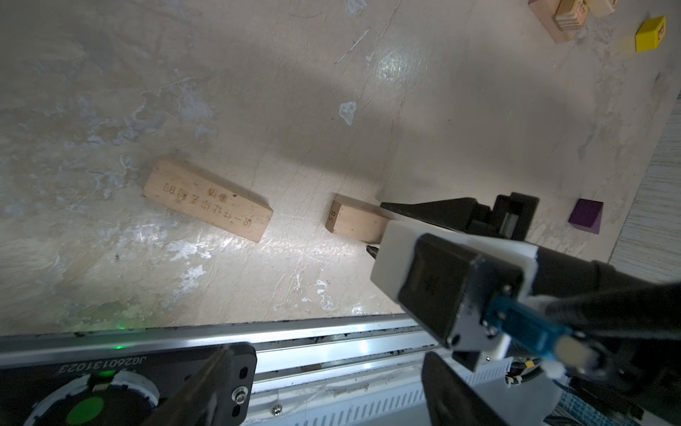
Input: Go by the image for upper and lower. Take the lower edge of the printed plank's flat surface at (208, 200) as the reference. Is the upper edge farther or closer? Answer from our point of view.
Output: Closer
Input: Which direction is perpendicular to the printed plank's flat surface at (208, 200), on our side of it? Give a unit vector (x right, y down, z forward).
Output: [0.46, 0.27, -0.85]
